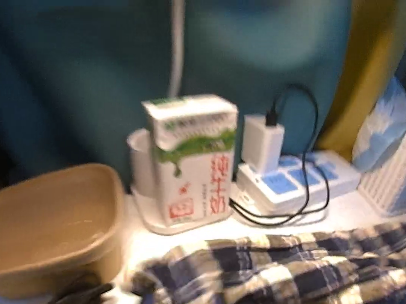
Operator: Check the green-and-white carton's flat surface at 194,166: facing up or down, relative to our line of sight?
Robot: down
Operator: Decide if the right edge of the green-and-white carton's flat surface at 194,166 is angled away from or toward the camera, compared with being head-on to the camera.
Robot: away from the camera
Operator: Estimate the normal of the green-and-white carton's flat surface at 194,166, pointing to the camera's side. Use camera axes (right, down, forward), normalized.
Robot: (0.38, 0.40, -0.83)
